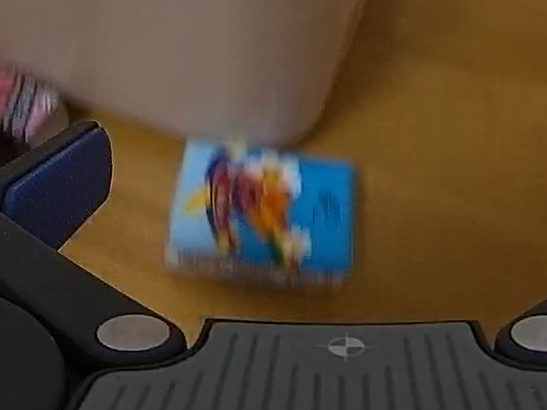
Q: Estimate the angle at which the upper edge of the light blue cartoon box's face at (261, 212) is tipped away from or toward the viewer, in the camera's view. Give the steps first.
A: Normal (right, down, forward): x=0.08, y=-0.45, z=-0.89
Result: away by 26°
